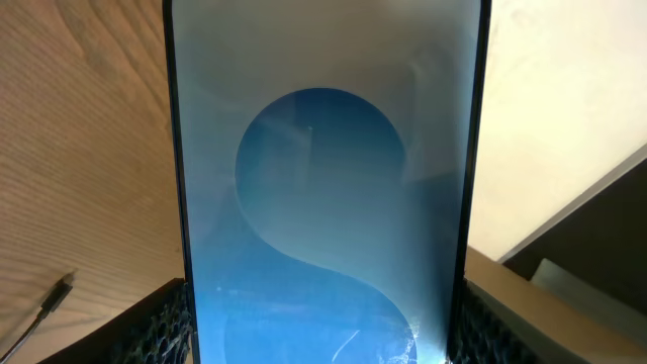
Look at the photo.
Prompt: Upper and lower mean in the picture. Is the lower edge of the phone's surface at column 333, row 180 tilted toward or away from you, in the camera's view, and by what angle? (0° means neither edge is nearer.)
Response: Away by 10 degrees

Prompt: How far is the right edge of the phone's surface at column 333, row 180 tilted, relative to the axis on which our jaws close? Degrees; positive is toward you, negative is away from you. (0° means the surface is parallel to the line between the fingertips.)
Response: 1

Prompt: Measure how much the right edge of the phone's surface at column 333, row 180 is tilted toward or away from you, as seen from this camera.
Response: 0 degrees

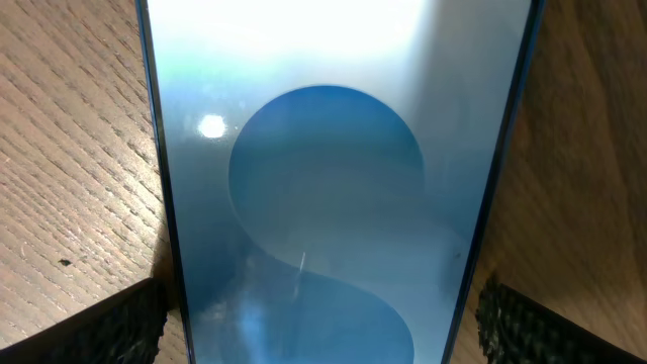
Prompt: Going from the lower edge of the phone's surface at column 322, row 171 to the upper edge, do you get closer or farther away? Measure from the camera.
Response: Closer

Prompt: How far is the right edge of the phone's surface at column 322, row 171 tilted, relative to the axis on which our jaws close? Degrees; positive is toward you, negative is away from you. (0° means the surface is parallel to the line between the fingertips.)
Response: 1

